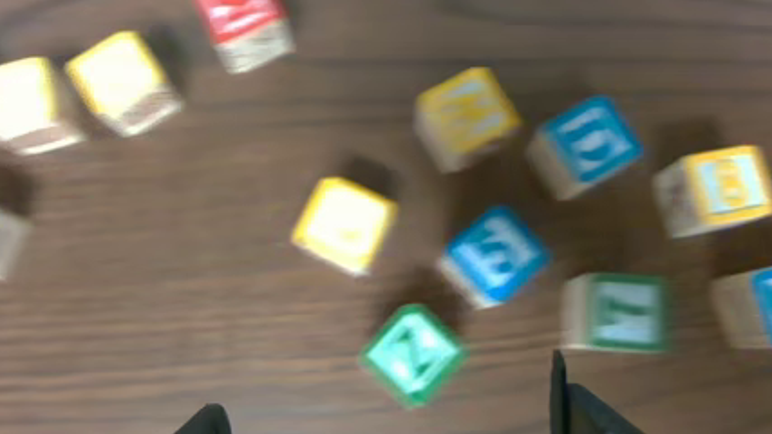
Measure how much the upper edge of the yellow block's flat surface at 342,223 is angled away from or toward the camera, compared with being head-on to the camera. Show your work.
Normal (right, down, forward): x=0.01, y=-0.19, z=-0.98
Result: 11° away from the camera.

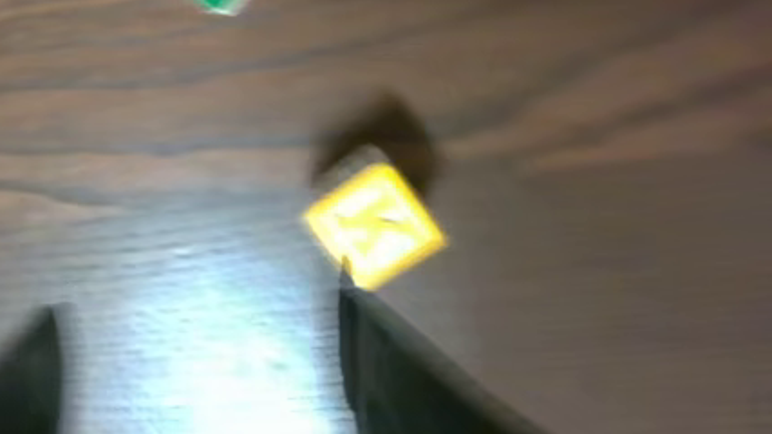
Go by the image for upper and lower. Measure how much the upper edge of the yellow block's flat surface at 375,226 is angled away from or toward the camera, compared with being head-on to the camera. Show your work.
Normal (right, down, forward): x=0.11, y=0.30, z=-0.95
Result: 18° toward the camera.

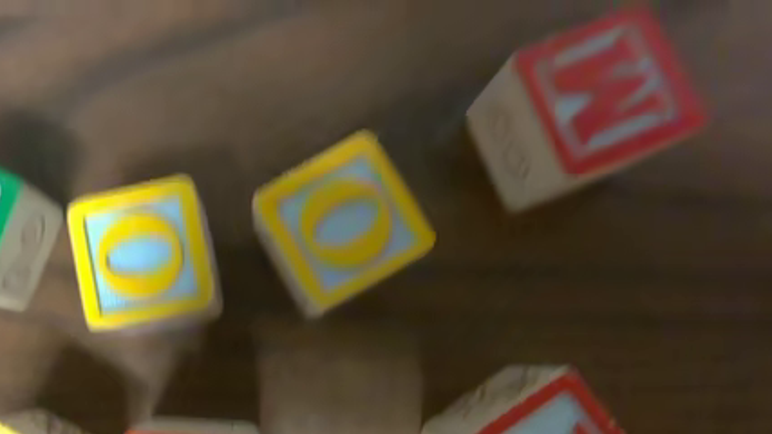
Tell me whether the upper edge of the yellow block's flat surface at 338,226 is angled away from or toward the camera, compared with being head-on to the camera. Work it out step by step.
Normal (right, down, forward): x=0.18, y=-0.21, z=-0.96
Result: Away from the camera.

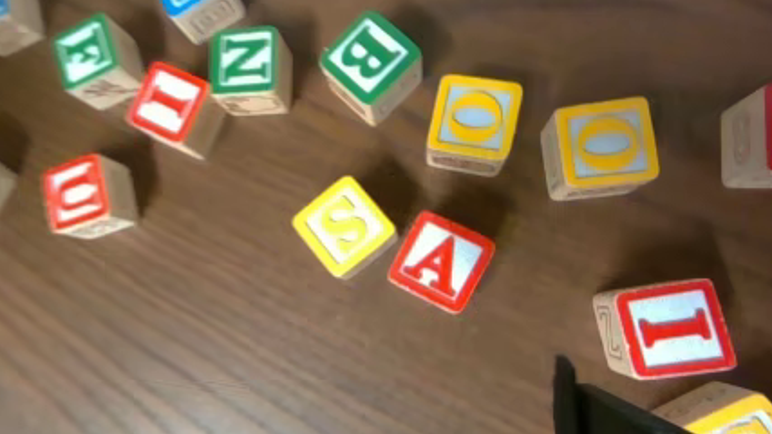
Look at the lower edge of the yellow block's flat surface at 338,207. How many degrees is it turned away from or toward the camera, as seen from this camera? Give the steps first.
Normal (right, down, forward): x=-0.06, y=-0.17, z=-0.98
Result: 11° toward the camera.

